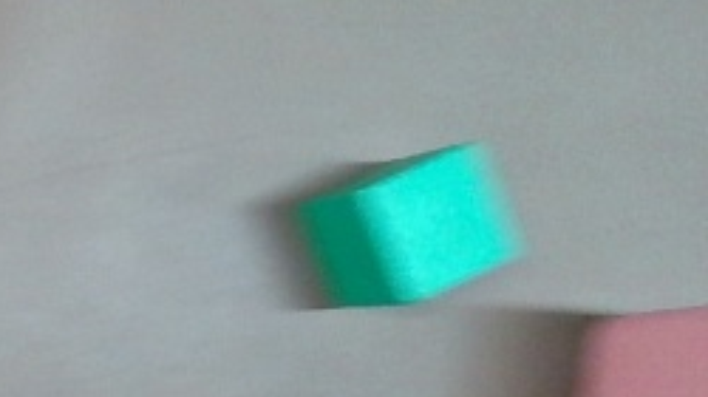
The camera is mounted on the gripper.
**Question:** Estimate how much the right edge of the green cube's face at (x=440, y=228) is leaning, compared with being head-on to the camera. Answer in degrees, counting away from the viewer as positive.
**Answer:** 35

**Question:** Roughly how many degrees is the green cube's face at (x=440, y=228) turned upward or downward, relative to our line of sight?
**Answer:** 9 degrees upward

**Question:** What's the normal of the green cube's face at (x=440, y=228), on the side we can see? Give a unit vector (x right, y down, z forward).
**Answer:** (0.51, -0.15, -0.85)

